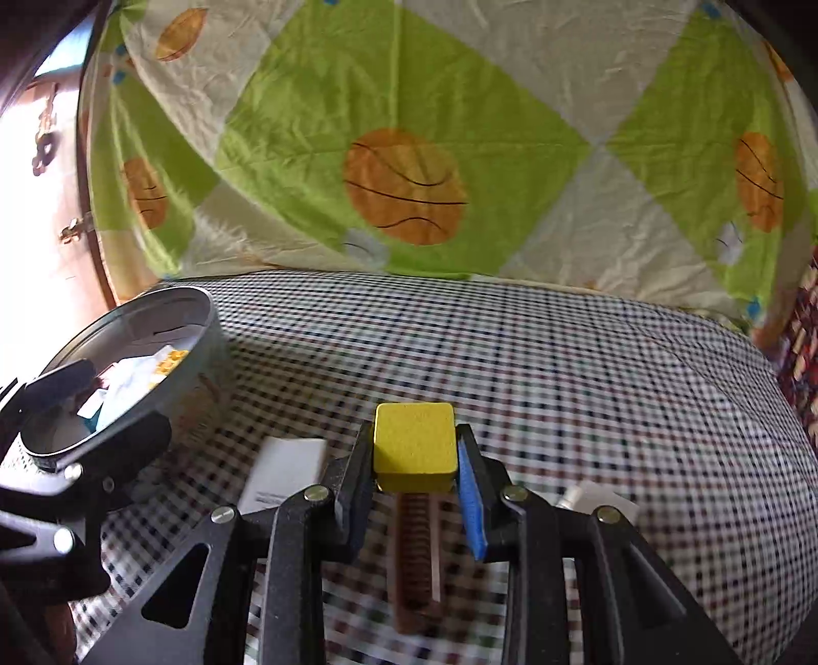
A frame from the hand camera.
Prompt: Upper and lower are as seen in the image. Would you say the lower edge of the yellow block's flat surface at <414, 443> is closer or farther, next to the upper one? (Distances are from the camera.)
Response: Closer

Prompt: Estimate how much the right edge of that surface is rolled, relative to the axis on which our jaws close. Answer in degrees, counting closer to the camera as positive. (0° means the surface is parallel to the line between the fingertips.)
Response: 0

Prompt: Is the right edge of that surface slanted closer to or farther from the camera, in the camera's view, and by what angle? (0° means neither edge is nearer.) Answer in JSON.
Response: {"direction": "farther", "degrees": 1}

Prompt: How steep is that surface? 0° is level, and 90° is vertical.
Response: 15 deg

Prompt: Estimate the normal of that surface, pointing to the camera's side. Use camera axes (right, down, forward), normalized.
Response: (0.00, -0.68, -0.73)

